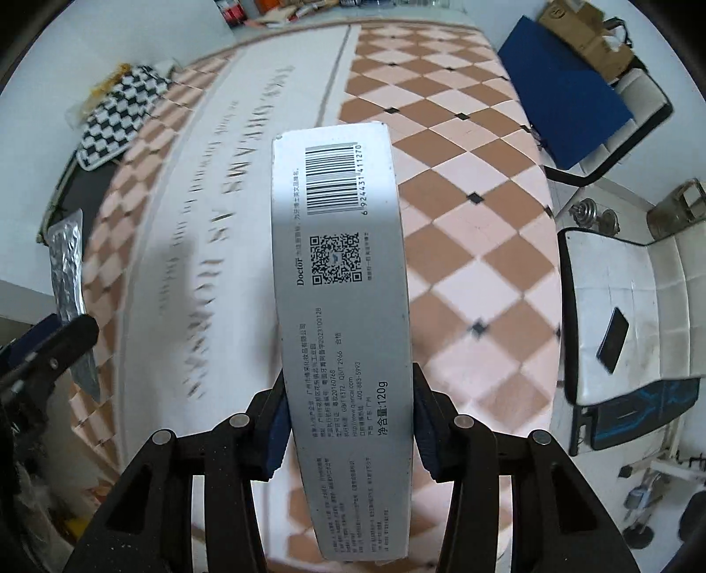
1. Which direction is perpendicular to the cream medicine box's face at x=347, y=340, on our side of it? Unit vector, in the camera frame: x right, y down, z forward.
[-0.04, -0.01, -1.00]
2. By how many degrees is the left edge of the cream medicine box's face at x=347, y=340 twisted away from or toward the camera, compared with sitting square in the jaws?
Away by 3 degrees.
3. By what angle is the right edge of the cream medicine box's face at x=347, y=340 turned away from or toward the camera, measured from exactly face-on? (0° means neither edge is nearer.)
Toward by 3 degrees.
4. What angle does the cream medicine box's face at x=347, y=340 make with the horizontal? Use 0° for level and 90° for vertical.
14 degrees.
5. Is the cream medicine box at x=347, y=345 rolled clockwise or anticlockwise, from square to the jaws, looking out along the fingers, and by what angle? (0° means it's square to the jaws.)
Anticlockwise by 4 degrees.
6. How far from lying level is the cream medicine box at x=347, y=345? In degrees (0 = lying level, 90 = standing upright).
13 degrees.
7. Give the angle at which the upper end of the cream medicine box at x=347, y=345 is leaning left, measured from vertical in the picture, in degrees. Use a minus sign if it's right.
4
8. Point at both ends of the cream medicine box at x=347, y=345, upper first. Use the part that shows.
x=333, y=123 and x=363, y=562
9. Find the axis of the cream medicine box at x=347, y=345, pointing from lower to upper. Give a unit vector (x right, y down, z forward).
[-0.06, -1.00, 0.01]
